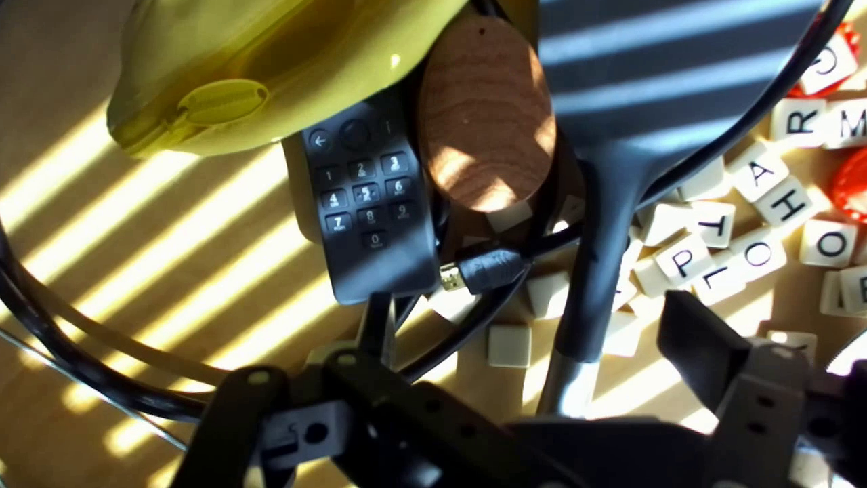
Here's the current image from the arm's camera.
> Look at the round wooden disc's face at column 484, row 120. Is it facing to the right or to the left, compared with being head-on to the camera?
Right.
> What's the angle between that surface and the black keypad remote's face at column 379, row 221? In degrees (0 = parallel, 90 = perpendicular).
18°.
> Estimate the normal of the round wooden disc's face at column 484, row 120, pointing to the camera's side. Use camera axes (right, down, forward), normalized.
[0.19, 0.13, -0.97]
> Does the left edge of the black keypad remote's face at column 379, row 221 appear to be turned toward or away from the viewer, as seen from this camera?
Away.
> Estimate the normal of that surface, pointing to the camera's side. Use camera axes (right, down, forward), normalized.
[-0.12, 0.11, -0.99]
